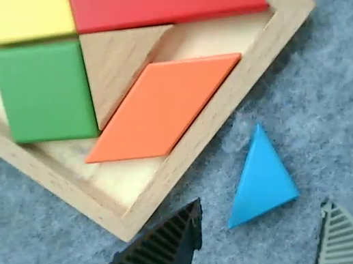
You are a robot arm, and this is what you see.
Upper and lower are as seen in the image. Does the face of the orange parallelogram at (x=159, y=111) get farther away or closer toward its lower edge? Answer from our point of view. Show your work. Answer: Normal (right, down, forward): x=-0.17, y=0.20, z=-0.96
Result: Farther away
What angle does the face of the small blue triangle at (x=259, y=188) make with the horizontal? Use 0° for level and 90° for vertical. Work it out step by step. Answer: Normal (right, down, forward): x=-0.26, y=0.13, z=-0.96
Up: x=-0.19, y=0.19, z=-0.96
Result: 5°
